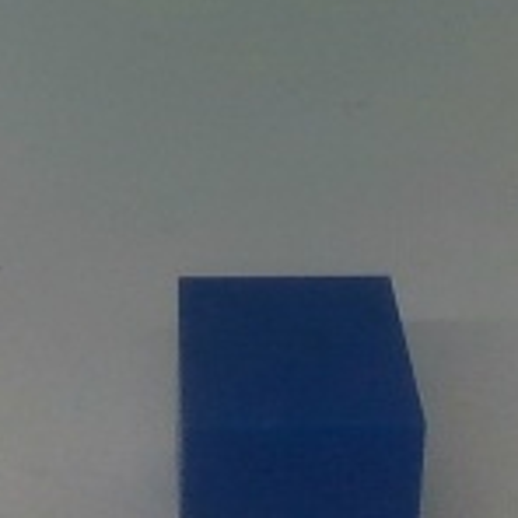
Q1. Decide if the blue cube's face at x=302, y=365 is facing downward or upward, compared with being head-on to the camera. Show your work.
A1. Normal (right, down, forward): x=0.02, y=-0.79, z=-0.61
Result: Up.

